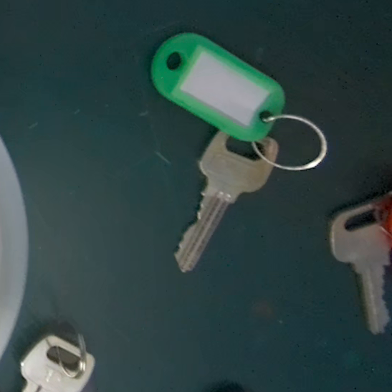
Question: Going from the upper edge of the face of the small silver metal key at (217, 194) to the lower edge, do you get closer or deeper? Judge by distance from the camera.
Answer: Deeper

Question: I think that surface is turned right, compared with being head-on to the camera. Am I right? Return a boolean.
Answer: True

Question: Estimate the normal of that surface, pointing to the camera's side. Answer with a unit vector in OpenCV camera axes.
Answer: [0.62, 0.41, -0.67]

